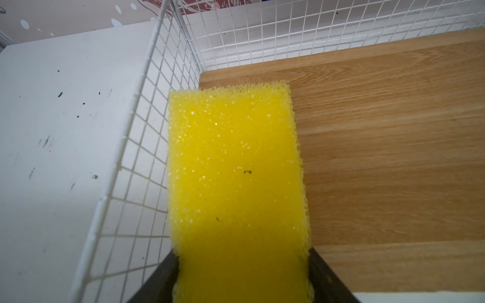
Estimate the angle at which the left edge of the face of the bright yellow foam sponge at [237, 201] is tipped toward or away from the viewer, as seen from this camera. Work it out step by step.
Normal (right, down, forward): (0.03, -0.21, -0.98)
Result: 0°
